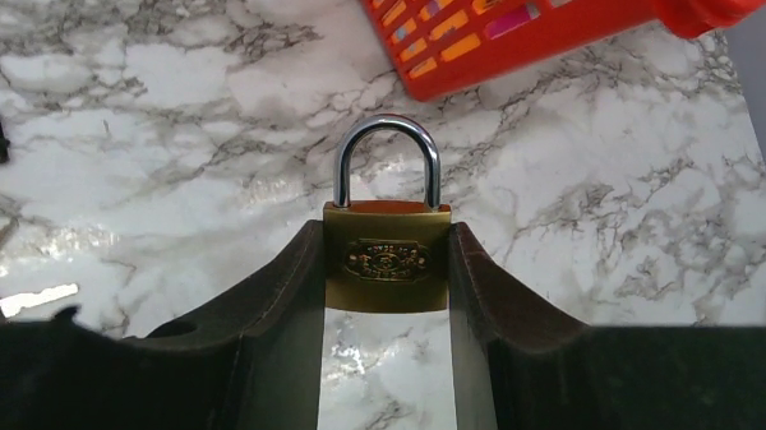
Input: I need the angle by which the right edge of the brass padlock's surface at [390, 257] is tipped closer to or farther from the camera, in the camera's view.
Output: closer by 1 deg
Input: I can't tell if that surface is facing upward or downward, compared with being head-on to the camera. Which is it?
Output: down
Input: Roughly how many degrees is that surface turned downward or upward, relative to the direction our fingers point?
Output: up by 34 deg
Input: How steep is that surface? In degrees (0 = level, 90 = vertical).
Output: 38 deg
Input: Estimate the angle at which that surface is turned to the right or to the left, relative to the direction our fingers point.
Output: right by 2 deg
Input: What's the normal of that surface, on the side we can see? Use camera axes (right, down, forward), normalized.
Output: [-0.02, 0.36, -0.93]
